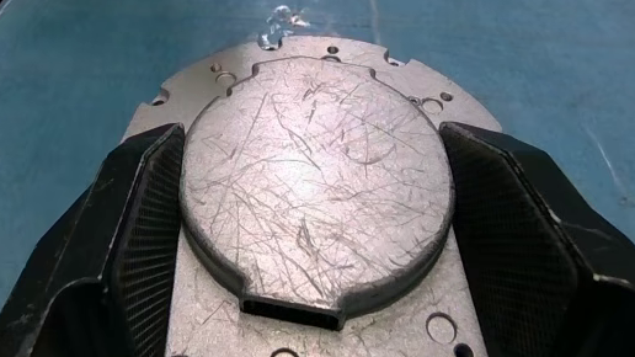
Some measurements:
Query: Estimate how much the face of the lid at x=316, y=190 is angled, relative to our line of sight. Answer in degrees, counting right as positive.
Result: 5
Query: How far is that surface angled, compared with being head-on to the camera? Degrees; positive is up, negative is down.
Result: 36
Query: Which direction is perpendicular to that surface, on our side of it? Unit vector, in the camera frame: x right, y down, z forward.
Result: [0.07, -0.60, -0.79]
